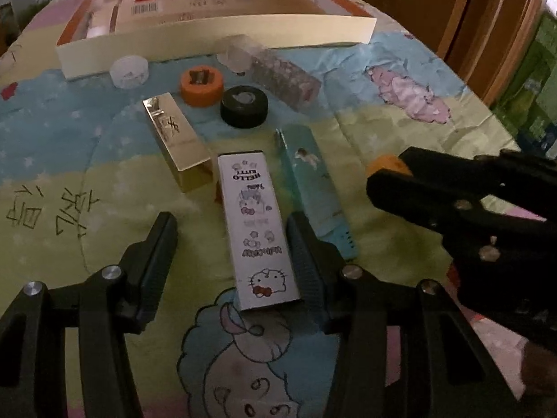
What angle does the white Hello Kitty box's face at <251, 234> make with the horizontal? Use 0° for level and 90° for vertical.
1 degree
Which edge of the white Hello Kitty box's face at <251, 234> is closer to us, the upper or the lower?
Lower
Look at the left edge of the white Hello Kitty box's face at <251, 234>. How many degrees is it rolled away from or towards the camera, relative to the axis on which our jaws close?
0 degrees
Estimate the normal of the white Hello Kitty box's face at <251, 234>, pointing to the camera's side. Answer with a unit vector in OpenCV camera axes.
(0.15, -0.46, -0.88)
